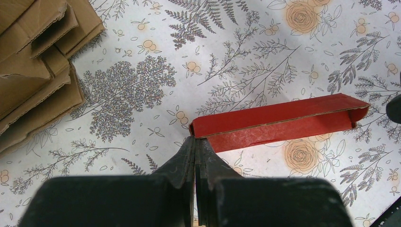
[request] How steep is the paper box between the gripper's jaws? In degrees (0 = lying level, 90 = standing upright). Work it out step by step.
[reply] Ends: right 370,107; left 191,138
Axis, left to right (right, down, forward): (0.99, -0.17, 0.02)
Up: (0.02, -0.14, -0.99)
Result: 1 deg
